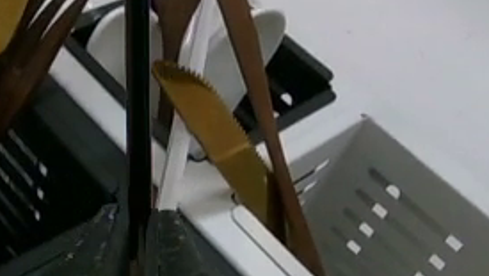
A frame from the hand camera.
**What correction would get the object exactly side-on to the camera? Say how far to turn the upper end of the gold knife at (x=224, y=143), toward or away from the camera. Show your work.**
Ends: upper (x=164, y=57); lower (x=285, y=230)
Axis, lower to upper (right, down, forward): [-0.39, -0.59, -0.71]
Result: turn it away from the camera by 46 degrees

